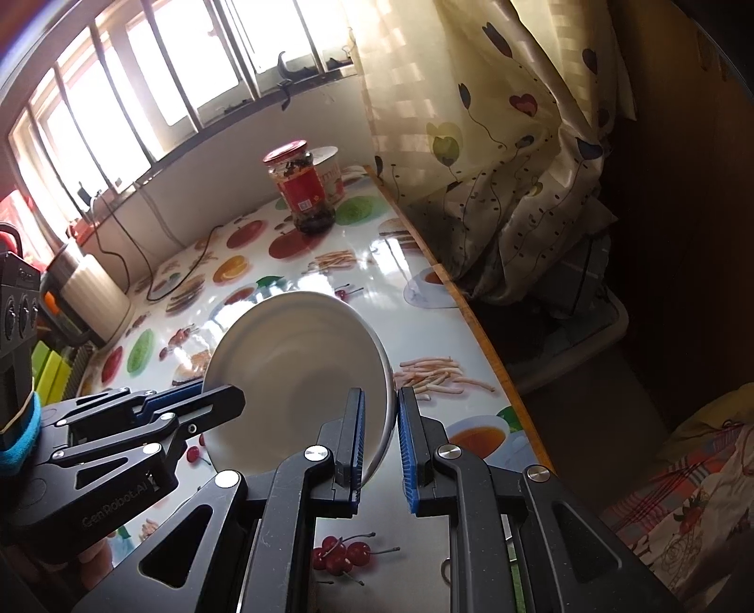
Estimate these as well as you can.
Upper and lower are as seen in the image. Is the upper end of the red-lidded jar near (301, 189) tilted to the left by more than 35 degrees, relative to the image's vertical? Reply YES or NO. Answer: NO
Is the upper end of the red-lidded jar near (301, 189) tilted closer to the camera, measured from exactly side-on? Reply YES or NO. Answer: YES
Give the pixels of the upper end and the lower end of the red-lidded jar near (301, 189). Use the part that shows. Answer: (282, 146) and (321, 232)
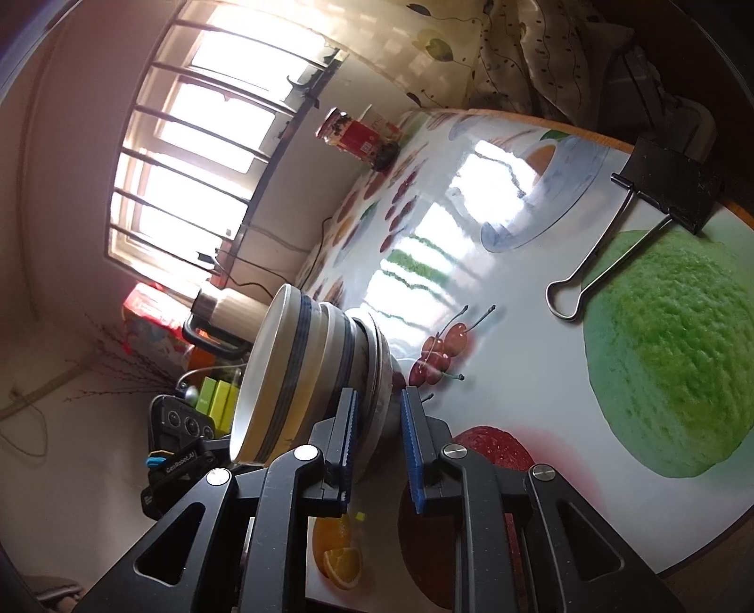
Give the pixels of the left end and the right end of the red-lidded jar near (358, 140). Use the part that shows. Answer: (324, 120) and (391, 162)
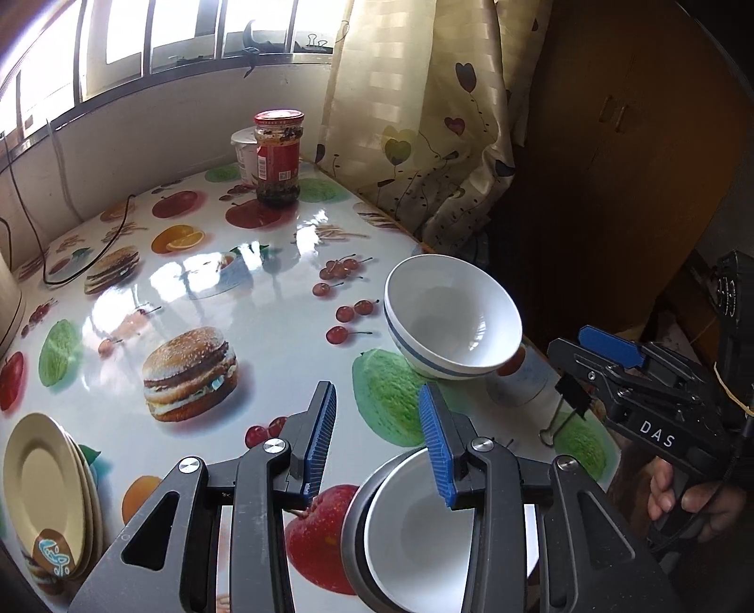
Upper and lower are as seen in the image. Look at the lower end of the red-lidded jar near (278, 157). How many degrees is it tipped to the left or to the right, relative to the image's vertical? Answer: 1 degree to the left
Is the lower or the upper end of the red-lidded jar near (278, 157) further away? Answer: The lower end
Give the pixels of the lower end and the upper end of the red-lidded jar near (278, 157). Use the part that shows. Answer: (278, 206) and (280, 109)
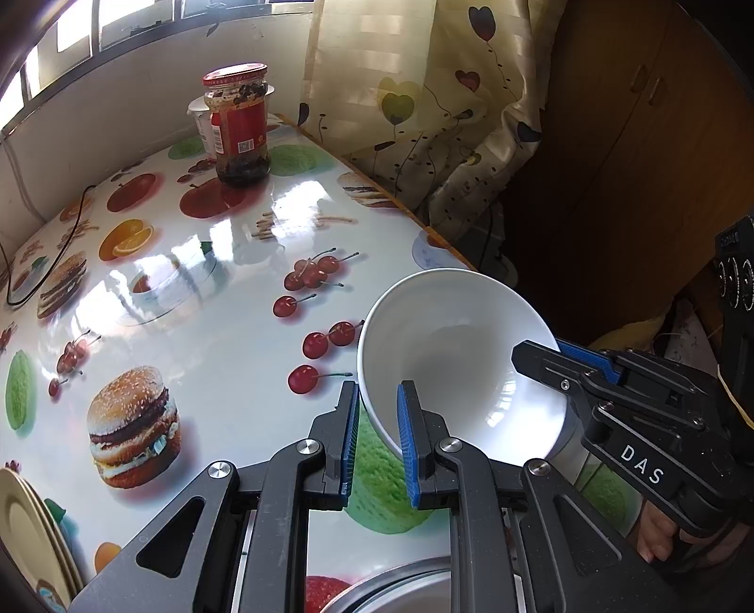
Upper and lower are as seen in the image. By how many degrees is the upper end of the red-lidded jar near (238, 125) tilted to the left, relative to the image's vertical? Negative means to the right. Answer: 3
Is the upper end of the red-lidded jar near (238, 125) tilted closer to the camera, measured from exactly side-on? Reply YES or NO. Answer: YES
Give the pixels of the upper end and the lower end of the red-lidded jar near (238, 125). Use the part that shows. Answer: (238, 64) and (243, 187)
